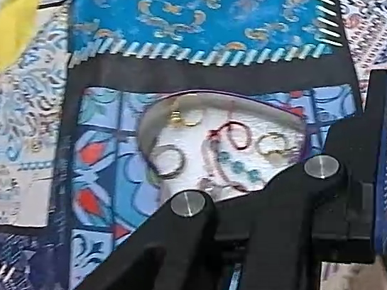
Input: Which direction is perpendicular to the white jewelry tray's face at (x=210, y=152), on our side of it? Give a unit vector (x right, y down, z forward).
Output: [-0.31, -0.46, -0.83]
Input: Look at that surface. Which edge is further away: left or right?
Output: left
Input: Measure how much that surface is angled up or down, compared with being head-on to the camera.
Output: 27° up
